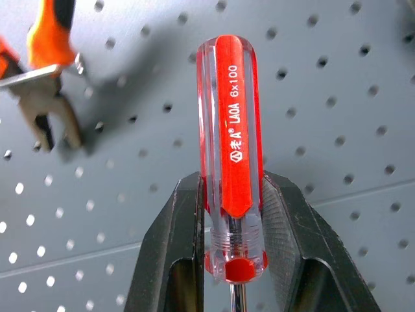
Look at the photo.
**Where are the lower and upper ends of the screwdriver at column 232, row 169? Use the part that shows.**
column 238, row 311 and column 226, row 35

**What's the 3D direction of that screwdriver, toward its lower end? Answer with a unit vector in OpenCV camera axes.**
x=0.04, y=1.00, z=-0.04

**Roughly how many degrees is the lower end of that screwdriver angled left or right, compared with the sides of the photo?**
right by 3 degrees

